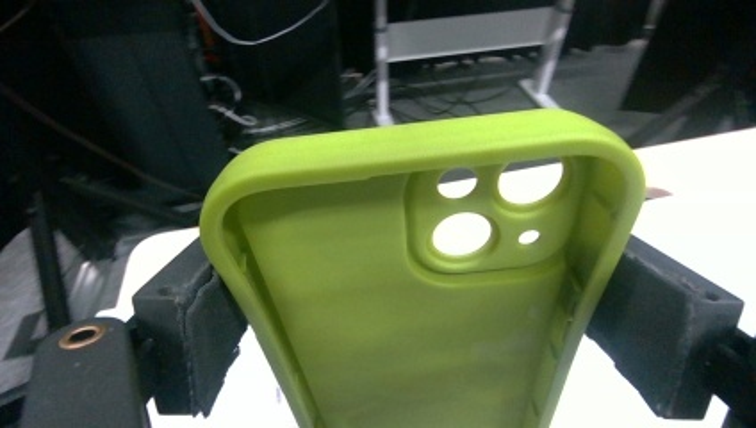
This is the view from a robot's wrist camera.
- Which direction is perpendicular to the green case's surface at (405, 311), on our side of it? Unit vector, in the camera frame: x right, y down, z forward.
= (0.03, 0.57, -0.82)
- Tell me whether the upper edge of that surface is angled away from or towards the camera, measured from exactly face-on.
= Towards
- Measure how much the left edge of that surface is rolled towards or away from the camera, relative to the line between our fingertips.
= 2 degrees towards
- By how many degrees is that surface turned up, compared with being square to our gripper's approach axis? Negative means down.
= -17
